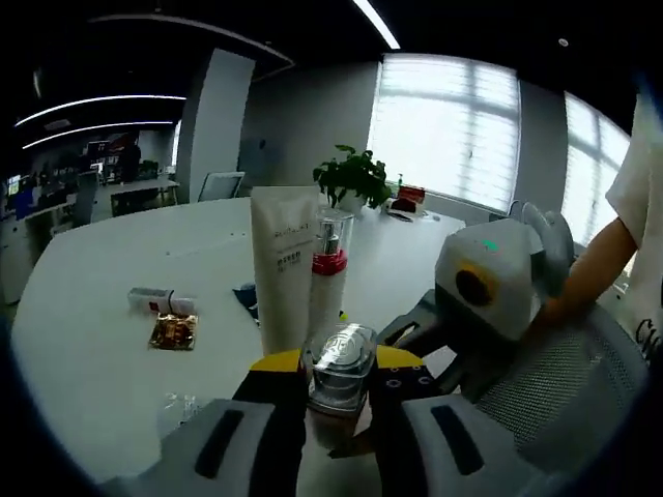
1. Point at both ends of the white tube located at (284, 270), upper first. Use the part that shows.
(287, 185) and (287, 354)
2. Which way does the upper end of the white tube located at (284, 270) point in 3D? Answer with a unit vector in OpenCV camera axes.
(0.08, -0.95, -0.30)
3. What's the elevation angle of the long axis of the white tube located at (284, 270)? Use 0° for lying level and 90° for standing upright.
86°
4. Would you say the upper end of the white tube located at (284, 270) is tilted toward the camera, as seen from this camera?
yes
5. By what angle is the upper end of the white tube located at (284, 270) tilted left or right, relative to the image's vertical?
0°
